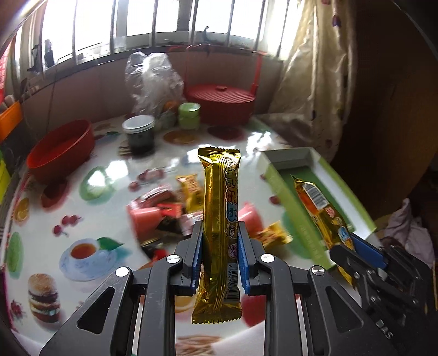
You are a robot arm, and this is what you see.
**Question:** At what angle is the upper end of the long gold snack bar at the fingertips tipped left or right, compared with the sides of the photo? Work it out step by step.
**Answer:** Ends: upper 221,147; lower 217,324
Result: 2 degrees right

